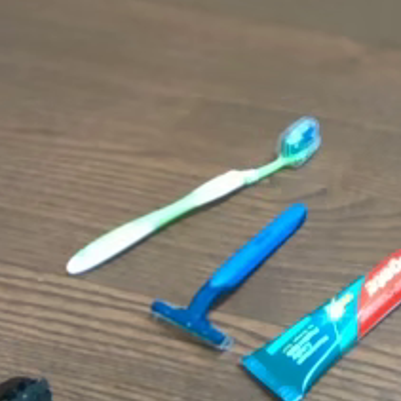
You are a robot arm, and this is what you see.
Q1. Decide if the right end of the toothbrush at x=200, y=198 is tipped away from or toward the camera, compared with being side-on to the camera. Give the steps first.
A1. Ends: right x=325, y=137; left x=64, y=266
Axis, left to right (right, down, forward): (0.78, -0.39, 0.49)
Result: away from the camera

